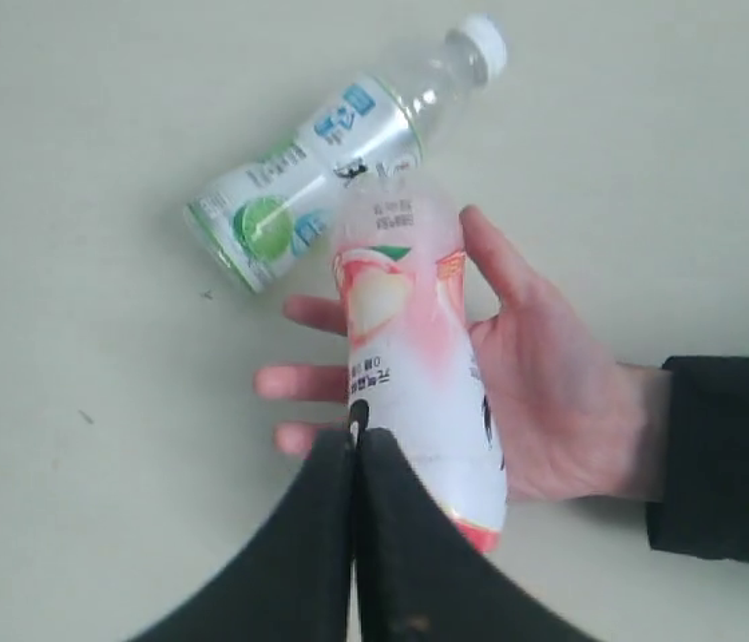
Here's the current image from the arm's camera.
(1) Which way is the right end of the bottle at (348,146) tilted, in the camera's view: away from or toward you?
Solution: away
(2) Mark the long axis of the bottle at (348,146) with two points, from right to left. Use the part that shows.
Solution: (493,24) and (215,258)
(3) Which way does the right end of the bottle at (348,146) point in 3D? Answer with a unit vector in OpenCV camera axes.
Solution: [0.73, -0.66, 0.19]
